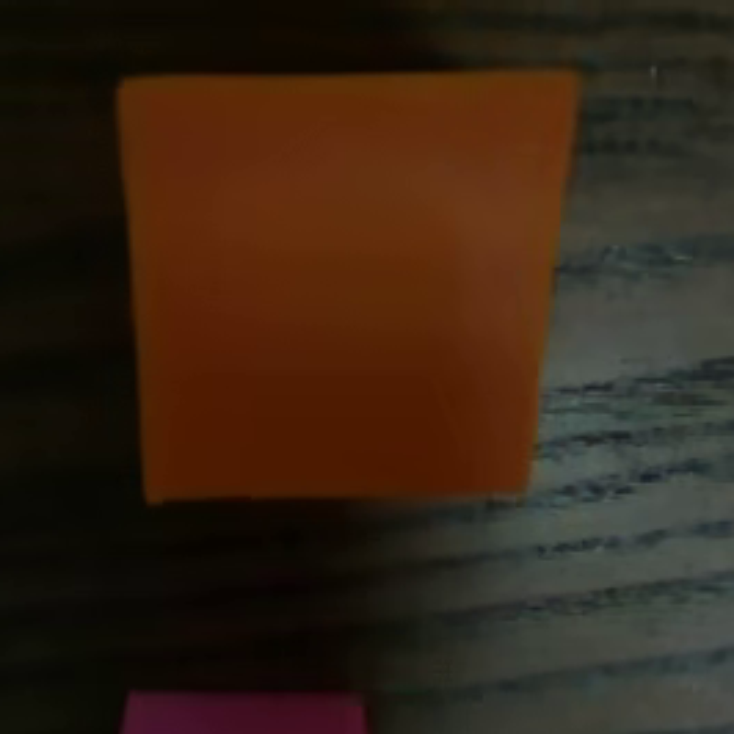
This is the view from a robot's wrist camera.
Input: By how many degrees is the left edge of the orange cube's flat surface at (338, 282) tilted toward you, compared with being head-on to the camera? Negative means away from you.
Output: 7
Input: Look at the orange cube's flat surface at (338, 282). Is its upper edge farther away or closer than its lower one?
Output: Closer.
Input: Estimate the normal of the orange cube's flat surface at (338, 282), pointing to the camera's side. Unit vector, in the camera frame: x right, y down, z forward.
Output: x=0.14, y=0.26, z=-0.96
